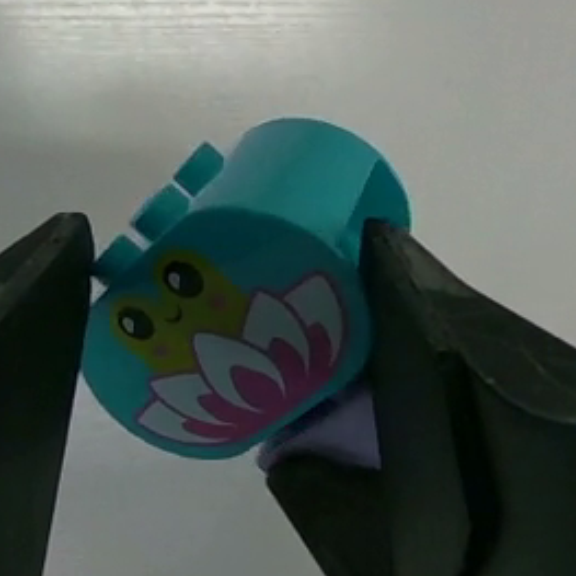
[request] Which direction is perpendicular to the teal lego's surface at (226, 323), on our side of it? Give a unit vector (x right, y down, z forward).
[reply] (-0.13, 0.54, -0.83)
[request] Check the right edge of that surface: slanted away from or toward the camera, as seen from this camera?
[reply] toward
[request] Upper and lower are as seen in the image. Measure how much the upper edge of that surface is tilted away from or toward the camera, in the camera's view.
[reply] 35° toward
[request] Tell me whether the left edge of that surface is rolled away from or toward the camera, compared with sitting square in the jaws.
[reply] away
